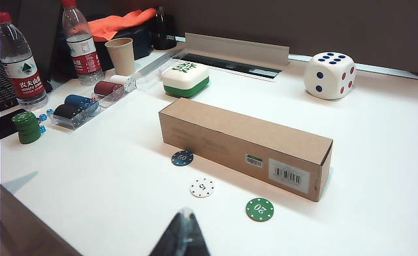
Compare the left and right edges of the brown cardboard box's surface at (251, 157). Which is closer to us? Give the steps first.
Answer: Normal (right, down, forward): [-0.56, 0.47, -0.68]
Result: The right edge.
